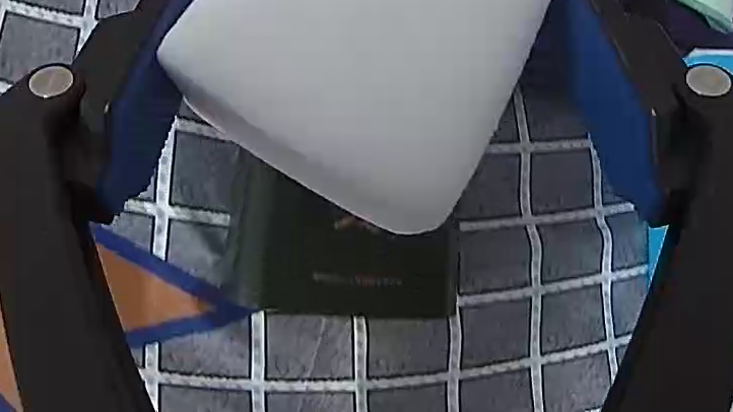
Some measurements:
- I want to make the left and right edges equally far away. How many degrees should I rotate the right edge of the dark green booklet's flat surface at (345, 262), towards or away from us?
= Turn it towards us by 14°
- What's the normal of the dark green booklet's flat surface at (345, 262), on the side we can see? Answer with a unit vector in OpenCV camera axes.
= (0.26, -0.06, -0.96)
